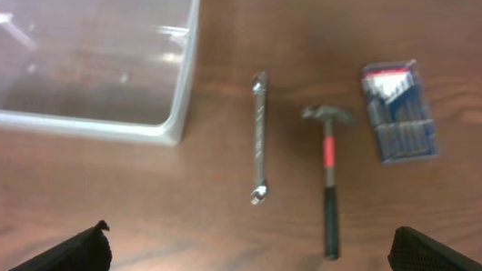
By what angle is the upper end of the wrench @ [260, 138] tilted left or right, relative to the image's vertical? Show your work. Ends: upper [260, 72]; lower [259, 204]
Result: 0 degrees
